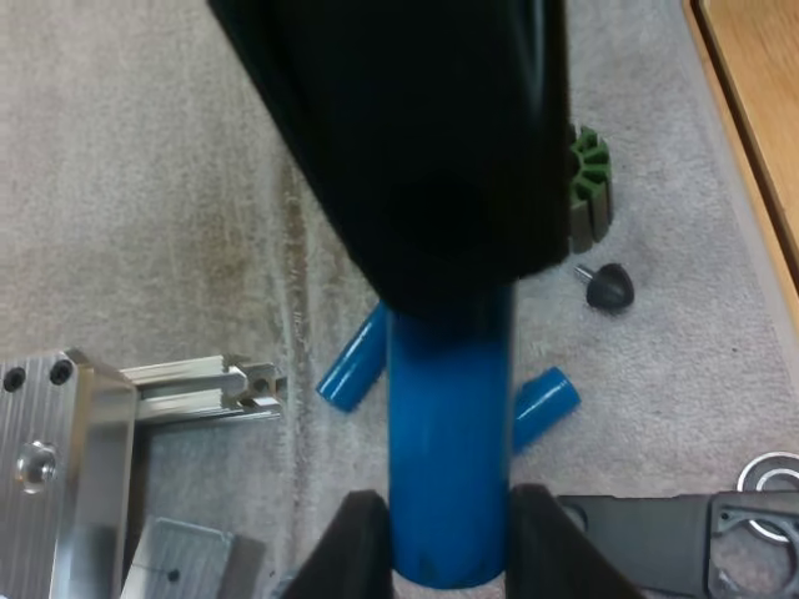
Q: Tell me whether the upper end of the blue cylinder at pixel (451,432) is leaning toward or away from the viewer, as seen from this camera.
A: toward
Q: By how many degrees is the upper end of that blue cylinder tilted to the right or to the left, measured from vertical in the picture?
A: 0°
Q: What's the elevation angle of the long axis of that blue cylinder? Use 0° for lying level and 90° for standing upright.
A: 34°
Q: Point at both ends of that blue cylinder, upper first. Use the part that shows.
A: (451,286) and (451,589)
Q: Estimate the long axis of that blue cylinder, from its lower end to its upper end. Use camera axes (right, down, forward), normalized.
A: x=-0.02, y=-0.98, z=-0.20
